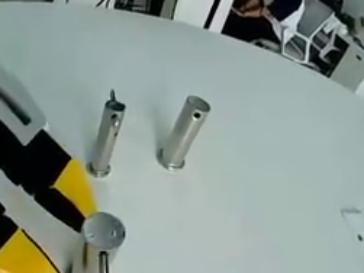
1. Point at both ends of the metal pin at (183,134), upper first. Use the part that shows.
(201,99) and (165,168)
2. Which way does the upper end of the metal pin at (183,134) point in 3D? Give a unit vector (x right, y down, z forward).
(0.39, -0.72, -0.57)
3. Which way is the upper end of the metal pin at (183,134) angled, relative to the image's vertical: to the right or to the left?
to the right
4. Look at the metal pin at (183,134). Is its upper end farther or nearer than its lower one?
nearer
